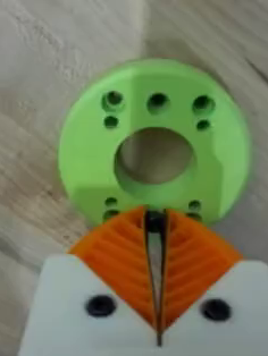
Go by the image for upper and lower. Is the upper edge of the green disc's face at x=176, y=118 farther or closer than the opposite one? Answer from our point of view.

Closer.

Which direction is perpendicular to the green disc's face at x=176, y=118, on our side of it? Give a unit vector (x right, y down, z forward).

(-0.04, 0.43, -0.90)

